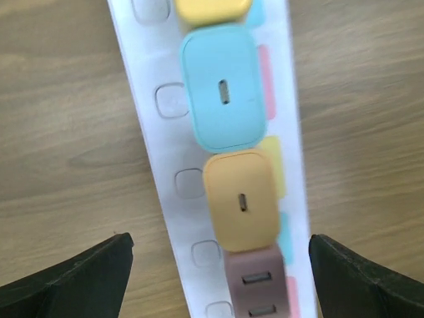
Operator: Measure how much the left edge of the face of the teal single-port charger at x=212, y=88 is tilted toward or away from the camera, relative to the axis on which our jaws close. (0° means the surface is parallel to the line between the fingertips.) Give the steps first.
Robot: Normal (right, down, forward): x=0.00, y=0.18, z=-0.98
Line between the fingertips: x=1.00, y=-0.01, z=-0.07
Result: Toward by 4 deg
